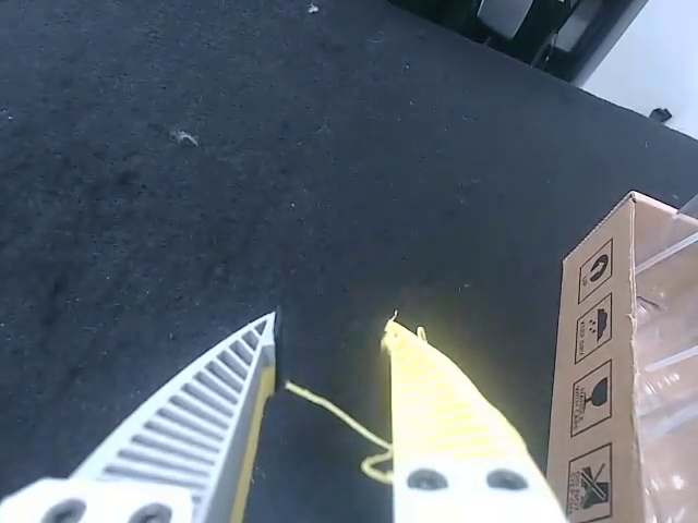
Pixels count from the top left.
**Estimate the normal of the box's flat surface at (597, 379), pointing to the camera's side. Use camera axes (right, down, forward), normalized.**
(-0.90, -0.43, 0.00)

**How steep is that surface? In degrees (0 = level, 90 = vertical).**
89°.

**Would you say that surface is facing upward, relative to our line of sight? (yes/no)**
Yes.

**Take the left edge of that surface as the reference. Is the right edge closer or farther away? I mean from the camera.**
Closer.

